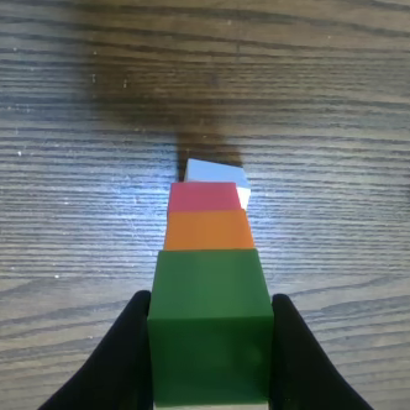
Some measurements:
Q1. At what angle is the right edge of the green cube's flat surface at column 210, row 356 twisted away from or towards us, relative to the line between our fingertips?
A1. away by 2 degrees

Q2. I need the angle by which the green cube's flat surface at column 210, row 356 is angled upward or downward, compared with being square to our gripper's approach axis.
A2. up by 17 degrees

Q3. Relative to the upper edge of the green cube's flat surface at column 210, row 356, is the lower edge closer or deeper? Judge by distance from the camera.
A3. deeper

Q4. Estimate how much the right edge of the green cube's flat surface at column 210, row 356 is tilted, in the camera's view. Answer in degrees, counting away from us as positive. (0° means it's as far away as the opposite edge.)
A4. 1

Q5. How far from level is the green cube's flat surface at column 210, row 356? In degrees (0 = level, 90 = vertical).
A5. 11 degrees

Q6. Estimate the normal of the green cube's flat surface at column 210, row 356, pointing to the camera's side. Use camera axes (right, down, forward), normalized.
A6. (0.01, 0.23, -0.97)

